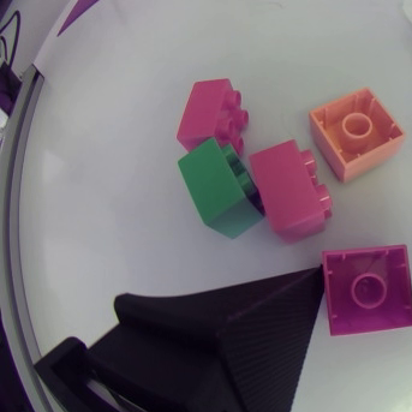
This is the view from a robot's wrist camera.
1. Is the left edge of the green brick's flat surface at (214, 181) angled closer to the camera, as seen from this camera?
no
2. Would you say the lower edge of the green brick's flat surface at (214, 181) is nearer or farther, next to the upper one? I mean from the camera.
nearer
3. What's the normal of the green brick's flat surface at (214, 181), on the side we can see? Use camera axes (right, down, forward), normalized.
x=-0.42, y=-0.28, z=-0.87
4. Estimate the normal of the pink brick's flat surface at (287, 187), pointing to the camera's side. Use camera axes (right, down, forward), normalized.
x=-0.41, y=-0.27, z=-0.87
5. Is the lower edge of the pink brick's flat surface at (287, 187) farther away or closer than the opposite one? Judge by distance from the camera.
closer
